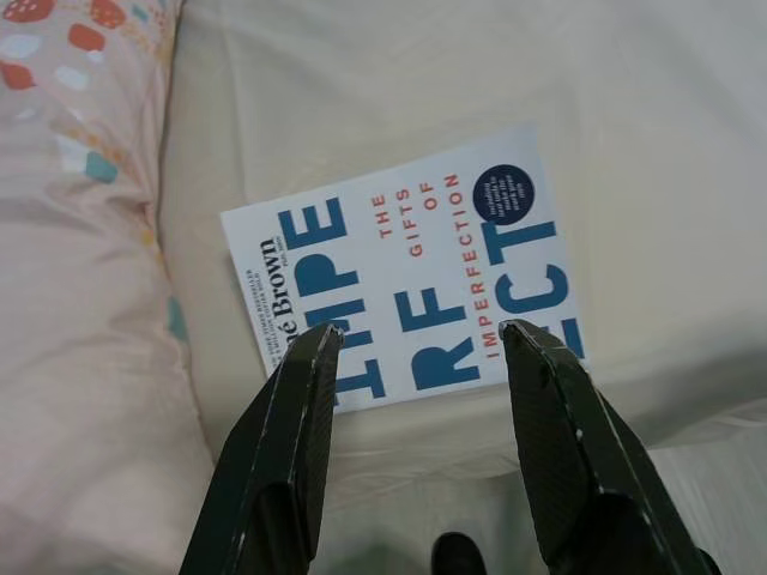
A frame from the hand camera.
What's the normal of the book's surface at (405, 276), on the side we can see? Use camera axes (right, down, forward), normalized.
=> (-0.16, 0.04, -0.99)
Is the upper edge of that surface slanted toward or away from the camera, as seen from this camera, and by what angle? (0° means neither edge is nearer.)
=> Toward by 1 degree
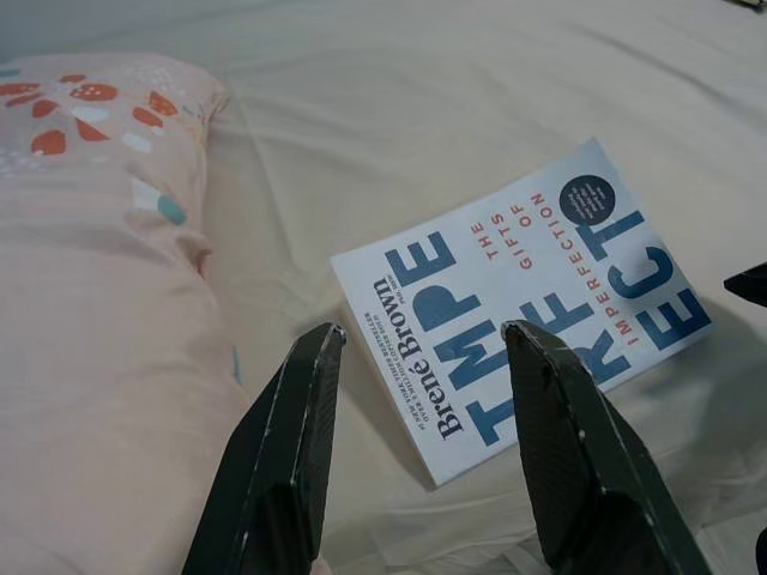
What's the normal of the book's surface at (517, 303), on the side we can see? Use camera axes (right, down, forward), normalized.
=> (0.01, -0.29, -0.96)
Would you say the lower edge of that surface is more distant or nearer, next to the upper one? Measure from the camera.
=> Nearer
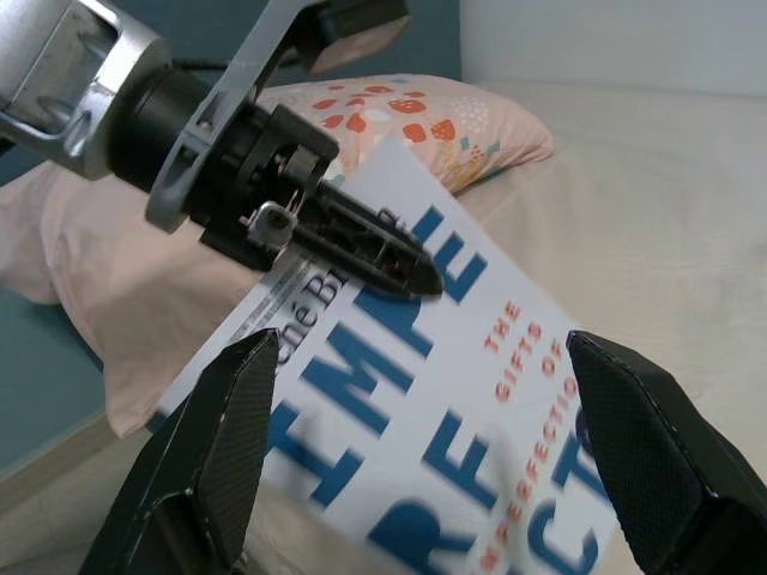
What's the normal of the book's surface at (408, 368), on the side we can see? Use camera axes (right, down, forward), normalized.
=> (0.37, -0.29, -0.88)
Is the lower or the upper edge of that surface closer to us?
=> Lower
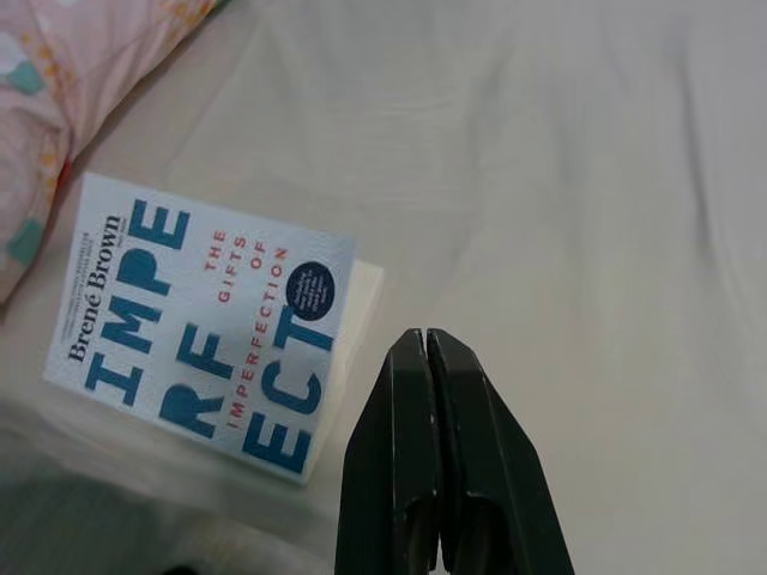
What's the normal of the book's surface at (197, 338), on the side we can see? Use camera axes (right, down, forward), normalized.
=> (-0.20, -0.08, -0.98)
